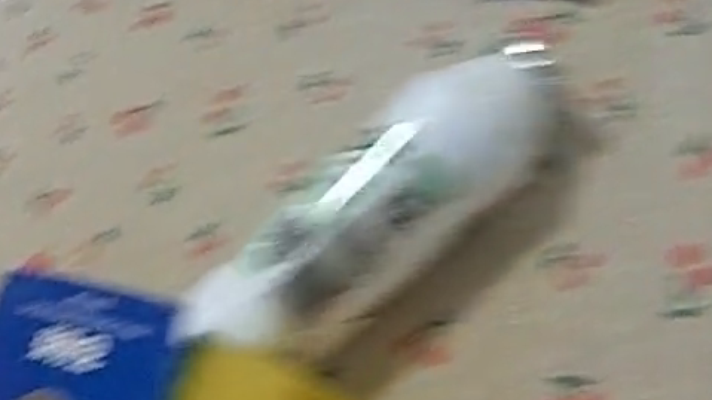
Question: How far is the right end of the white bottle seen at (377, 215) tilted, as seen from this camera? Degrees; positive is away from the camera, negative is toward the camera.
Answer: 1

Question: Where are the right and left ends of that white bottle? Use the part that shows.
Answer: (550, 56) and (208, 376)

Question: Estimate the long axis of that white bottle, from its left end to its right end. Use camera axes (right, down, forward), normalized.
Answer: [0.73, -0.68, 0.01]

